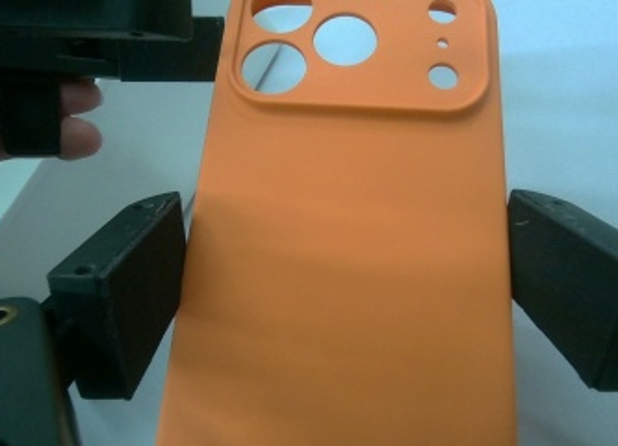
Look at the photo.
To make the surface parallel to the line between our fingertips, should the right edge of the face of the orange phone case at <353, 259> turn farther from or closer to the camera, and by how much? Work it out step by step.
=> Normal (right, down, forward): (-0.07, -0.25, -0.97)
Line between the fingertips: (1.00, 0.01, -0.01)
Result: Turn it farther from the camera by 4 degrees.
